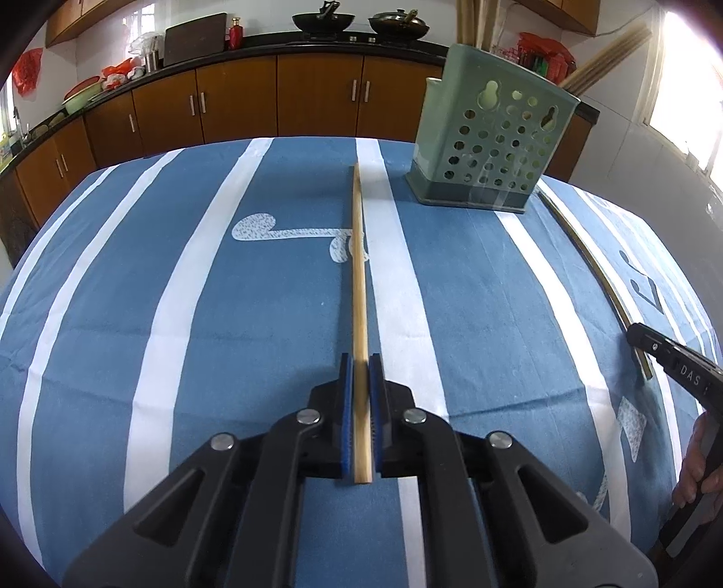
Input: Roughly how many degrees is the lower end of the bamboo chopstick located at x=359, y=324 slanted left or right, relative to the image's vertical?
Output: 1 degree right
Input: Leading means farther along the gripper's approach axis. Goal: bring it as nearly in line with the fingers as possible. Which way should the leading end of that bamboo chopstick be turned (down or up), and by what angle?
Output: turn it 37 degrees down
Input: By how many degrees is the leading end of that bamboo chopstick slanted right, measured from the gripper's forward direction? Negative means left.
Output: -1
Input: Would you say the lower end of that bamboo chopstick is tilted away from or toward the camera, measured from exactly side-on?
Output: toward the camera
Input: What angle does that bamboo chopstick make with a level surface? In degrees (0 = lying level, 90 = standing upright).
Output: 0 degrees
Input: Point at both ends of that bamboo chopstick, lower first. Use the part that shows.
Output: x=363, y=483 and x=356, y=163
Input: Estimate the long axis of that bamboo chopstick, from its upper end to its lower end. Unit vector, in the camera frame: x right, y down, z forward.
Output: [0.02, 0.78, -0.62]
